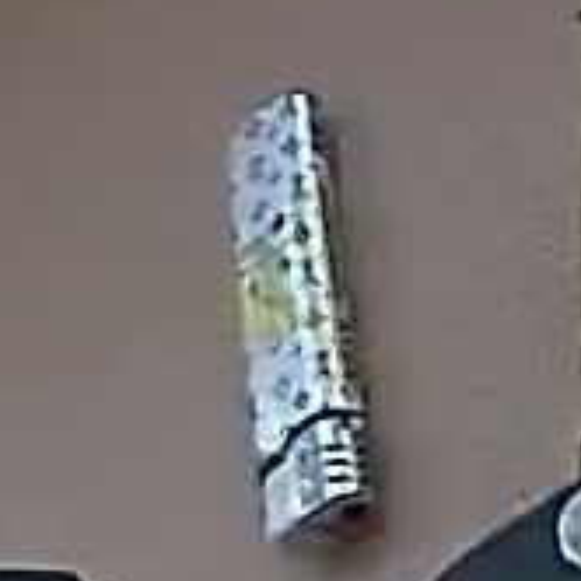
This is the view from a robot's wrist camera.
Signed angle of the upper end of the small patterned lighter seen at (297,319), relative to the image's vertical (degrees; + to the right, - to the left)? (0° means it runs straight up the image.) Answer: -6
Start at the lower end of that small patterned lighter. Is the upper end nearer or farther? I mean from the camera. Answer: farther
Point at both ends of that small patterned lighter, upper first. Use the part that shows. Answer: (278,89) and (326,547)
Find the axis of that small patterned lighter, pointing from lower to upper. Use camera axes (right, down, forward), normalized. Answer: [-0.05, -0.82, 0.57]
